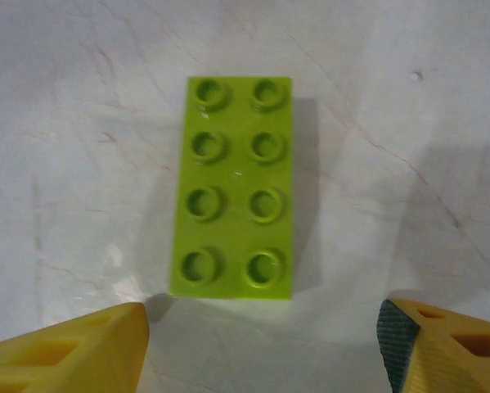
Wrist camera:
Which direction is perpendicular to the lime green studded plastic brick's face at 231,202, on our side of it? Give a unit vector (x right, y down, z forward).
[-0.05, -0.25, -0.97]
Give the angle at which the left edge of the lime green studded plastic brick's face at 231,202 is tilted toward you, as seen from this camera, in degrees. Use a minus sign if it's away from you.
-5
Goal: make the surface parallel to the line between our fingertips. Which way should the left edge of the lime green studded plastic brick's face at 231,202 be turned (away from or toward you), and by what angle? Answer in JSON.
{"turn": "none", "degrees": 0}
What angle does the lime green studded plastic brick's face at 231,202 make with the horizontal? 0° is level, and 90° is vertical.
1°
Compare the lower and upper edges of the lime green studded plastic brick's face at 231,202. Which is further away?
the upper edge
